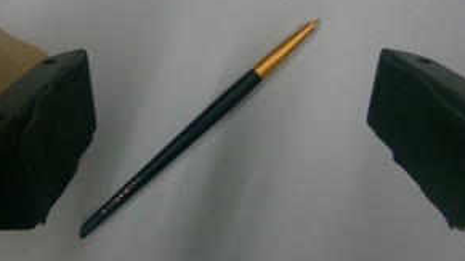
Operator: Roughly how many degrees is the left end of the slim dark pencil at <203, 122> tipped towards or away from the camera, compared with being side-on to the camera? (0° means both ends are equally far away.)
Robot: Away from the camera by 3°
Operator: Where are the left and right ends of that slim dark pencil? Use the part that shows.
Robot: <79, 233> and <318, 19>
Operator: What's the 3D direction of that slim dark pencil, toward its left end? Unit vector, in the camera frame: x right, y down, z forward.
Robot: x=-0.74, y=0.67, z=-0.01
